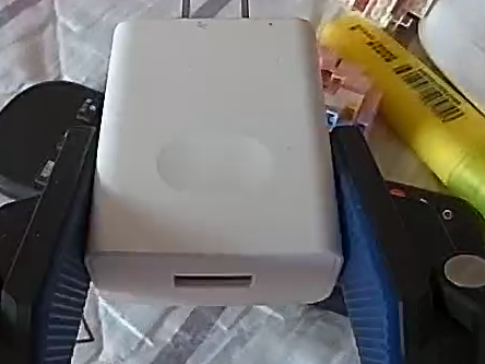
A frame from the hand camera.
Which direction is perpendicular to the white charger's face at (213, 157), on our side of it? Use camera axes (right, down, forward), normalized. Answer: x=0.04, y=-0.53, z=-0.85
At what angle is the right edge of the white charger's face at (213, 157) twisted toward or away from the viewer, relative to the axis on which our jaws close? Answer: Toward by 1°.
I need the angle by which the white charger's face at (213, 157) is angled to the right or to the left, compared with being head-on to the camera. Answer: Right by 1°.
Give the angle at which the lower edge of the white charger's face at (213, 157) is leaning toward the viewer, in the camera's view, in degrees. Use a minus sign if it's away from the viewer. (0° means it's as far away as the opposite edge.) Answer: 34
